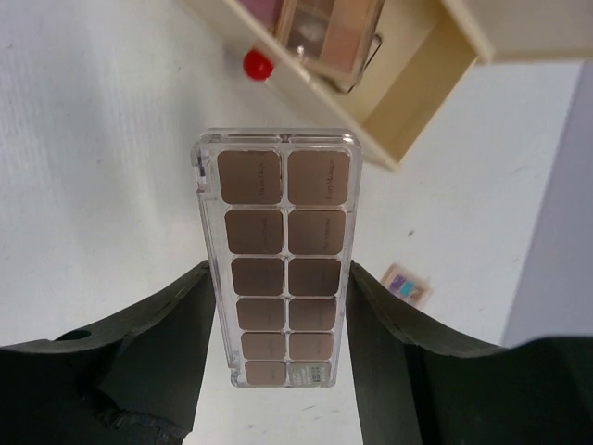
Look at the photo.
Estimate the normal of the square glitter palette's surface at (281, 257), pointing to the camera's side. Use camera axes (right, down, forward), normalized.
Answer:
x=0.02, y=0.51, z=-0.86
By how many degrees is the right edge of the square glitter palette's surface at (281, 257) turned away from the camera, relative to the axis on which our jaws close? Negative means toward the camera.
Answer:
2
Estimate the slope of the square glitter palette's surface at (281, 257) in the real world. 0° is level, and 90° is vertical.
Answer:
25°
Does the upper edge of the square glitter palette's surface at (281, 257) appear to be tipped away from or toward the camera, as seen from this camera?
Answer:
Toward
